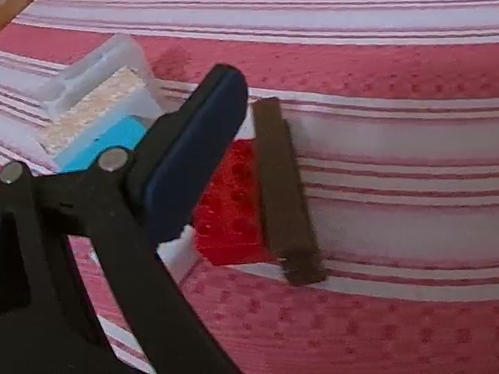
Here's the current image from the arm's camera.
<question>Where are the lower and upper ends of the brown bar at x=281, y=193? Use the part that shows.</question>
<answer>x=302, y=285 and x=266, y=98</answer>
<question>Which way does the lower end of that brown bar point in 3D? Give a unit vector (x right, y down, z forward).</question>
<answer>[0.06, 0.81, -0.59]</answer>
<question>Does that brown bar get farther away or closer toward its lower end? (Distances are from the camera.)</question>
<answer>closer</answer>
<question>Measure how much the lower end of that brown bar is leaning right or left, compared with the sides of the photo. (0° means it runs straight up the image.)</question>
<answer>right by 11°</answer>
